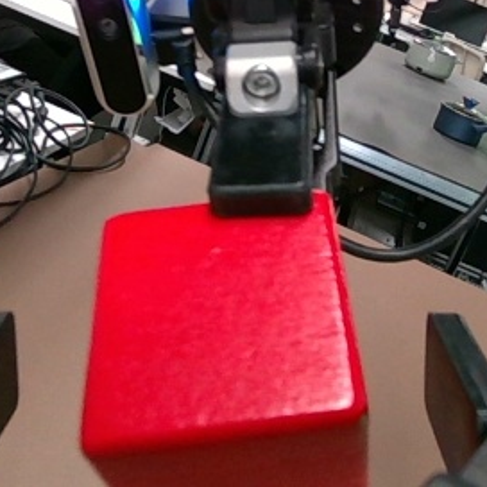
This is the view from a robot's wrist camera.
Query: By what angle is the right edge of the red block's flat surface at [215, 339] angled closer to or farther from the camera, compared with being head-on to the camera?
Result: 8 degrees closer
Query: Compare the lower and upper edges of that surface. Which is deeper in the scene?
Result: Upper
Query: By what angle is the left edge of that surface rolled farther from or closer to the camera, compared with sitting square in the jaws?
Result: 4 degrees farther
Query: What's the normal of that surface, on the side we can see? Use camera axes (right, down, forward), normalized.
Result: x=-0.10, y=-0.50, z=-0.86
